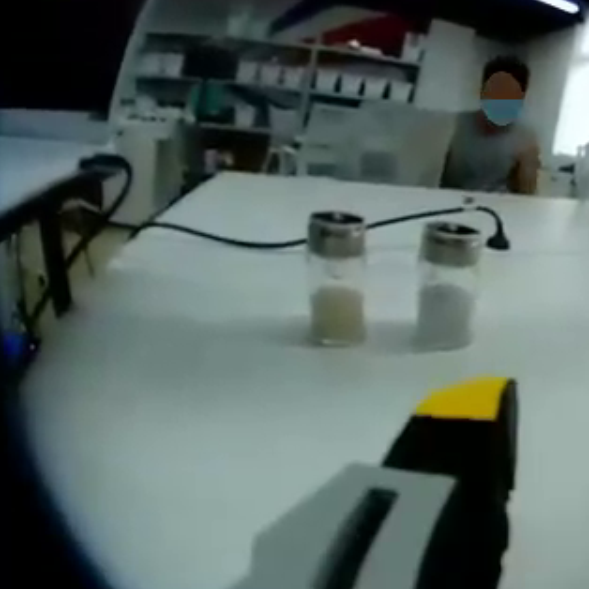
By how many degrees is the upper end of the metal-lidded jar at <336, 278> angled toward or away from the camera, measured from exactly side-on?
25° toward

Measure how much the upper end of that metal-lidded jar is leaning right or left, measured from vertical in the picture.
3° left

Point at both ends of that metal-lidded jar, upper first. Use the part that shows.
<335, 212> and <341, 344>

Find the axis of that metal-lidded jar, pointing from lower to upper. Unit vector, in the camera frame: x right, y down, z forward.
x=-0.07, y=-0.89, z=-0.44

